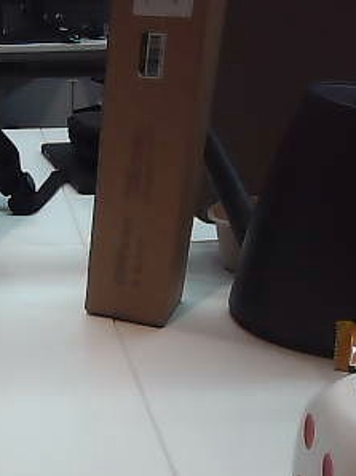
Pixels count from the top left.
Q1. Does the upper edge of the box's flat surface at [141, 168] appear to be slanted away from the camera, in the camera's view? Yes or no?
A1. no

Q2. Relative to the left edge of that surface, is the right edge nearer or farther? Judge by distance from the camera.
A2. nearer

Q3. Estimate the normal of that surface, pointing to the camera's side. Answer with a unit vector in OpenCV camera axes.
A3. x=-0.21, y=0.28, z=-0.94

